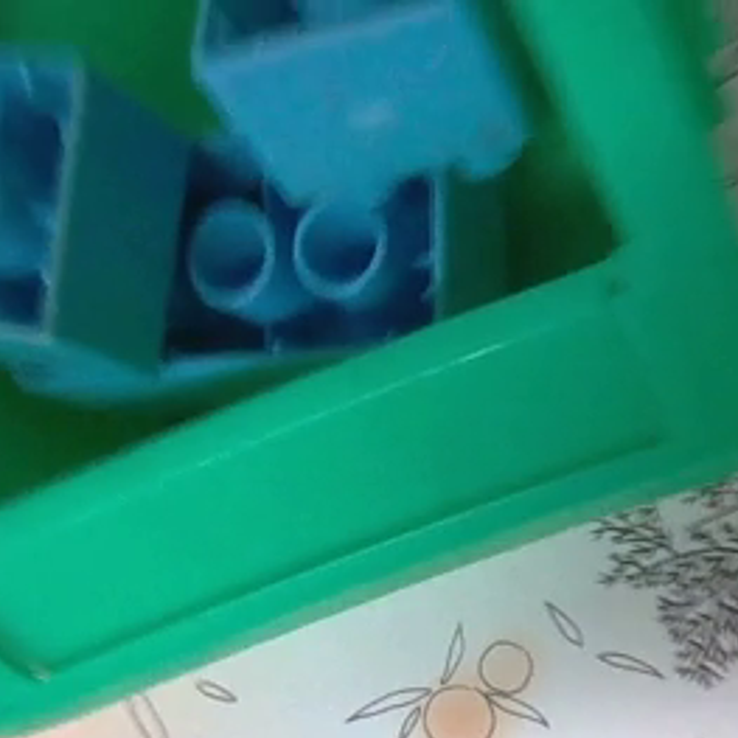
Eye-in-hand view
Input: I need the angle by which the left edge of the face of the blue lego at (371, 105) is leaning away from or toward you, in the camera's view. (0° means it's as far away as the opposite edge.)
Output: away by 3°
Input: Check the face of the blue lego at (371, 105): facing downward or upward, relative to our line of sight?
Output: down
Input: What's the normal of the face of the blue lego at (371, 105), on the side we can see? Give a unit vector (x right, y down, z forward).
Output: (-0.02, 0.81, -0.59)
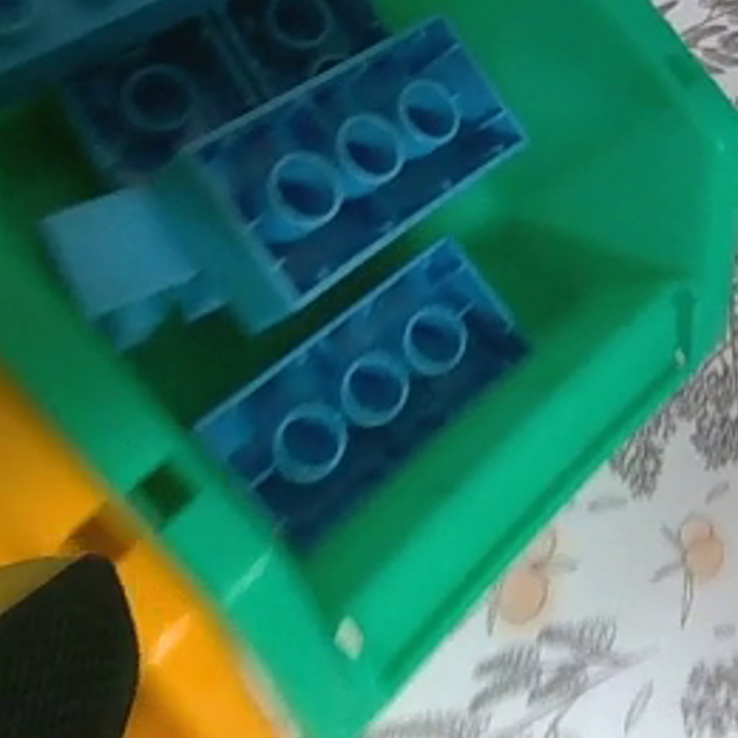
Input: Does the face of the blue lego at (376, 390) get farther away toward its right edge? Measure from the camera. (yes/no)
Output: yes
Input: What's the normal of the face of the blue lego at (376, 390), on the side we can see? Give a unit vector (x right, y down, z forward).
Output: (0.29, -0.16, -0.95)
